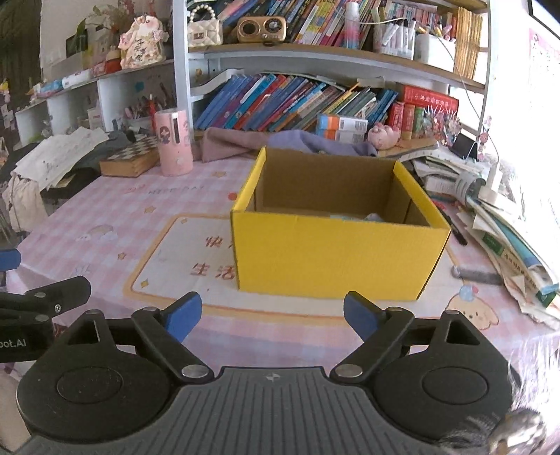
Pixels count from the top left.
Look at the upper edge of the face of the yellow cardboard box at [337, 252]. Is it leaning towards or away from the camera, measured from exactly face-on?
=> Towards the camera.
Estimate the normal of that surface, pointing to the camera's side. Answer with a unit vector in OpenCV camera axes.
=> (-0.08, 0.57, -0.81)
